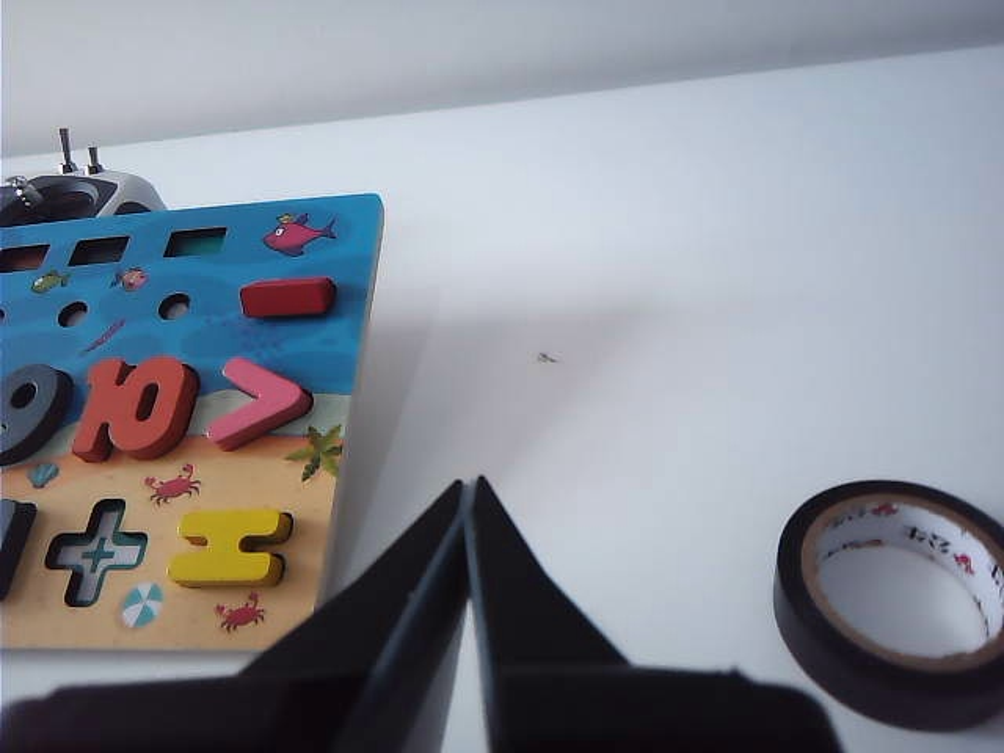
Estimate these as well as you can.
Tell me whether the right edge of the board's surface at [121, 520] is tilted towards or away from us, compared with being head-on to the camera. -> Towards us.
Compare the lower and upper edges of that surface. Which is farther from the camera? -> The upper edge.
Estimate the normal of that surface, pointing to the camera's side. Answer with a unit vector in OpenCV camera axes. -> [-0.14, -0.47, -0.87]
